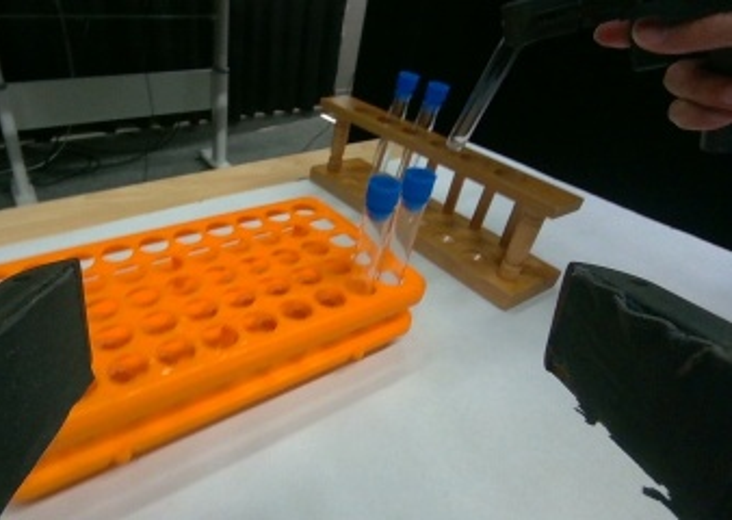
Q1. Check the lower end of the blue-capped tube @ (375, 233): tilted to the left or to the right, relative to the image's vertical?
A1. to the left

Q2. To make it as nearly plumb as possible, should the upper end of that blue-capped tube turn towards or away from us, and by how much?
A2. turn it 11 degrees away from us

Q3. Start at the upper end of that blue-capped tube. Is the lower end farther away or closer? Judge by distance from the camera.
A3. farther away

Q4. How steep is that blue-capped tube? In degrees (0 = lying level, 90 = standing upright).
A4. 79 degrees

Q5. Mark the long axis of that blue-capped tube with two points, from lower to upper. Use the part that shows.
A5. (364, 290) and (386, 174)

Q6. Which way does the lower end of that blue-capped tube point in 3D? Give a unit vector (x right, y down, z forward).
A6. (-0.13, 0.71, 0.69)

